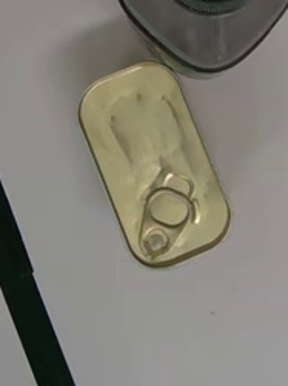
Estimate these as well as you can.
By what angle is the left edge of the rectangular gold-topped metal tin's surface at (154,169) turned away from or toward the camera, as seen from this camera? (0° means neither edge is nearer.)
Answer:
Away by 3 degrees.
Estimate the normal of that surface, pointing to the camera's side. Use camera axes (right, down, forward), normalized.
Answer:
[-0.08, 0.16, -0.98]
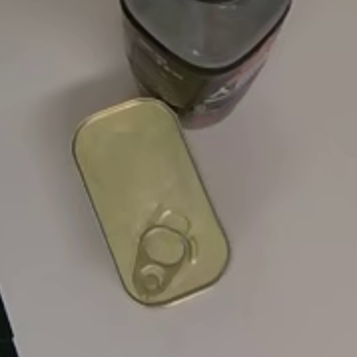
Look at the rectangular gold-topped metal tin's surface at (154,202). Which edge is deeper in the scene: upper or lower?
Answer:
Upper.
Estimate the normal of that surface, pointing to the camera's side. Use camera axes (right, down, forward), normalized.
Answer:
[0.01, -0.17, -0.98]
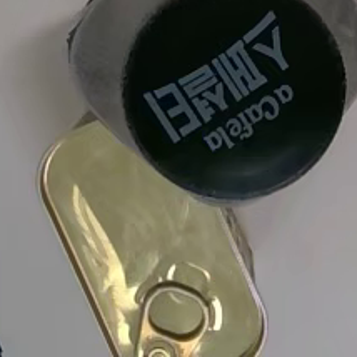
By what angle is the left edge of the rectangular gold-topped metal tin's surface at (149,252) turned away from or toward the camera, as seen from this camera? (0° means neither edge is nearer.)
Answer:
Away by 7 degrees.
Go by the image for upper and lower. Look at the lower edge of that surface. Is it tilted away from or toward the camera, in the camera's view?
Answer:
Away.
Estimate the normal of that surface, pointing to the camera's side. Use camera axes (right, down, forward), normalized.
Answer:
[-0.07, 0.36, -0.93]
